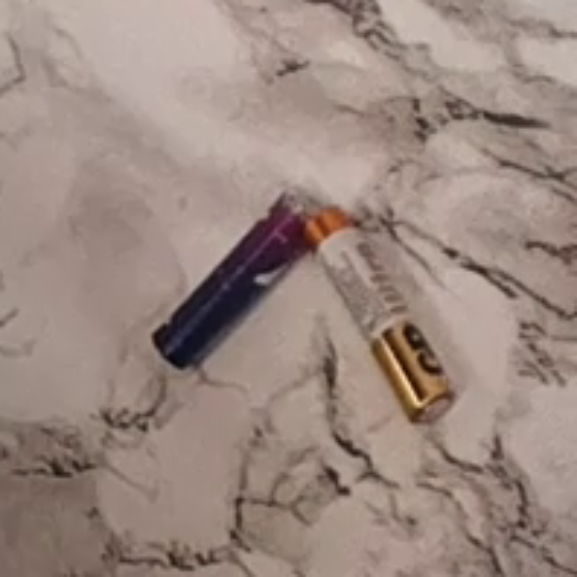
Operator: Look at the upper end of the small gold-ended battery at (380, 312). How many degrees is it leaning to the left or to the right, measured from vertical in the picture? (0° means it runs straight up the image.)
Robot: Left by 30°
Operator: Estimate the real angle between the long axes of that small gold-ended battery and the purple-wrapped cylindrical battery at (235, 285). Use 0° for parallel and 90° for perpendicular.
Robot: 85°
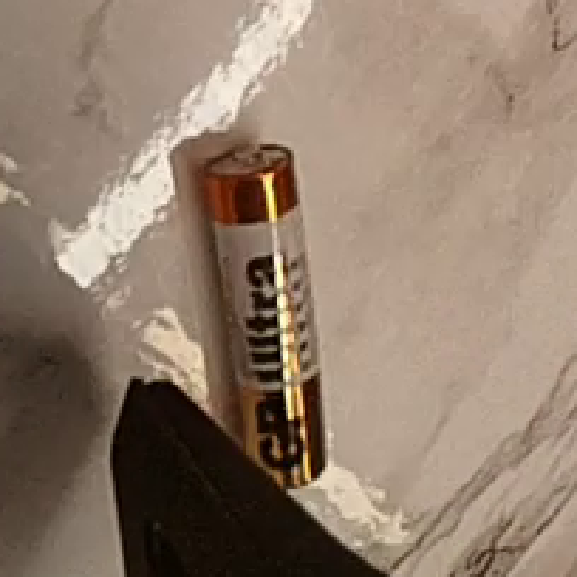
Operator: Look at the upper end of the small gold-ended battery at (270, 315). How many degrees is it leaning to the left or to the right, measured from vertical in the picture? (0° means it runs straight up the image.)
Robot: Left by 7°
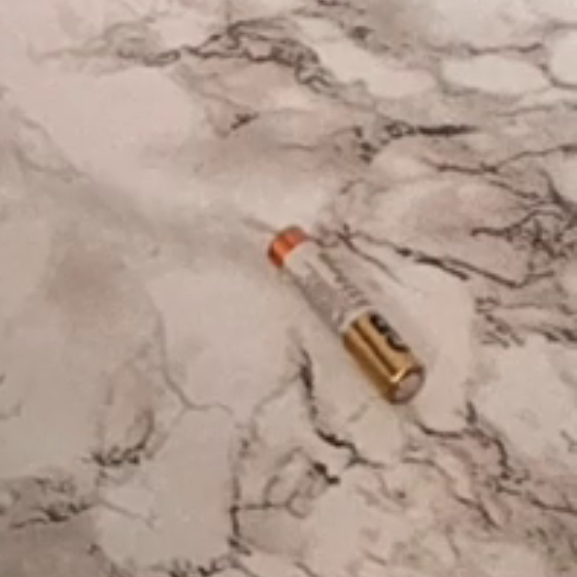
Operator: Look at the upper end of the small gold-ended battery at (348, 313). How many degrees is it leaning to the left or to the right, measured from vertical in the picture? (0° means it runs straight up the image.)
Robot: Left by 40°
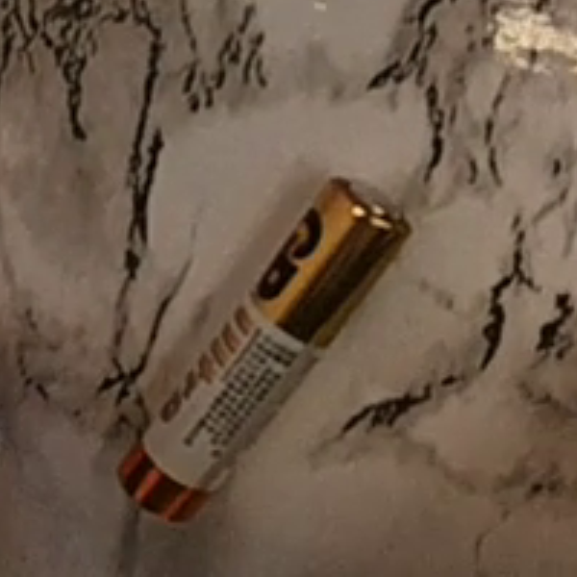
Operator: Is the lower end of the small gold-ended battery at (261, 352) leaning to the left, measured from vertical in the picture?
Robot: Yep
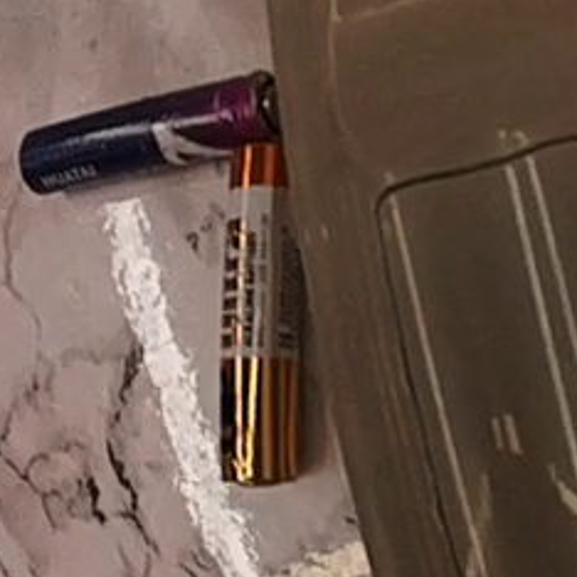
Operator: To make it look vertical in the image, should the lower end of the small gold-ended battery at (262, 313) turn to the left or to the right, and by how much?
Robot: 0°
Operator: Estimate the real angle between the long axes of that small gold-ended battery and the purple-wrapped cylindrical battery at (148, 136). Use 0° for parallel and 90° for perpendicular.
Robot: 86°
